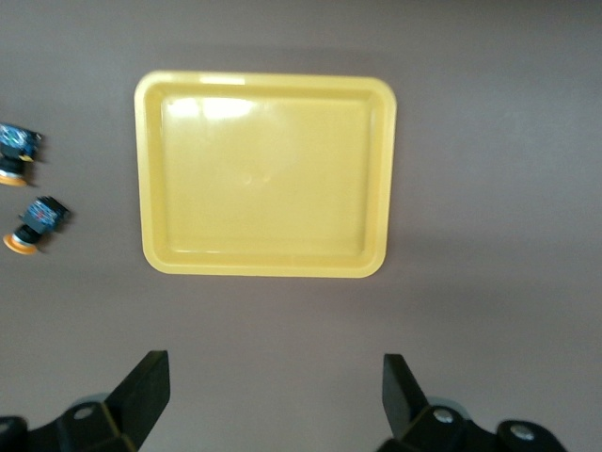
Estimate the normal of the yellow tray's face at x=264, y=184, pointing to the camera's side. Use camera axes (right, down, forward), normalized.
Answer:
x=0.01, y=0.20, z=-0.98
